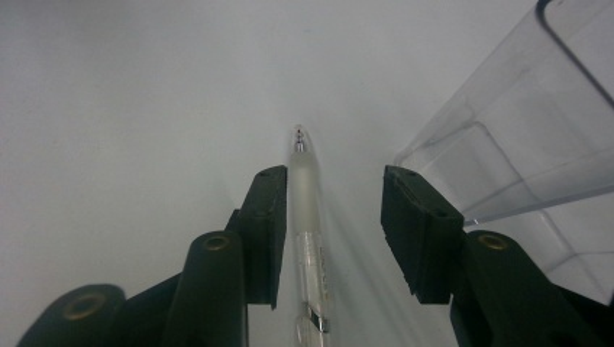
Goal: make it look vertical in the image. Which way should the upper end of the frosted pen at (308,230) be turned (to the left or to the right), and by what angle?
turn it right by 5°
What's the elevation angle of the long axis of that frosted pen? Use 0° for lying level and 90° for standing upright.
0°
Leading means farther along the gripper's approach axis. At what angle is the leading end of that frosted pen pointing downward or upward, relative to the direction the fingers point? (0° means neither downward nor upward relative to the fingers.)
up by 56°
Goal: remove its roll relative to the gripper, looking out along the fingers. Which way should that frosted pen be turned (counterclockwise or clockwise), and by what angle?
turn it CW by 6°
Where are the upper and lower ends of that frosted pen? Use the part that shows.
(299,126) and (318,346)
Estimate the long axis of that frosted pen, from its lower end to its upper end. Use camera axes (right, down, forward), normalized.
(-0.09, -0.96, 0.28)
